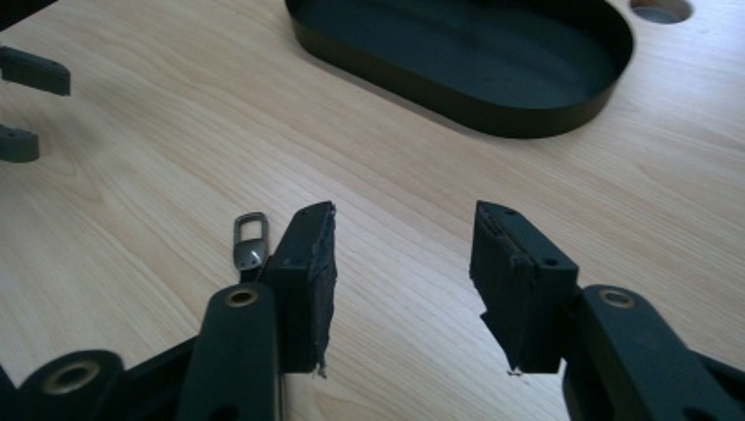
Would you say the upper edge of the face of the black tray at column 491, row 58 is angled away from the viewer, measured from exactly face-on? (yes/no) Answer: Yes.
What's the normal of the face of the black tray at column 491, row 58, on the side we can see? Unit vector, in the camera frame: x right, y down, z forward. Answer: [-0.10, -0.50, -0.86]
